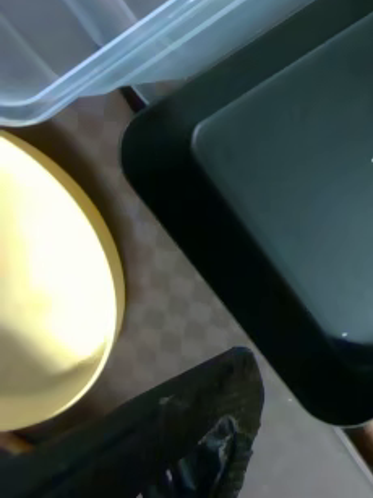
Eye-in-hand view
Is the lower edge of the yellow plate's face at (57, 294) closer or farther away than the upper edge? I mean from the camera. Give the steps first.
Normal (right, down, forward): x=-0.48, y=0.33, z=-0.81
Result: Farther away.
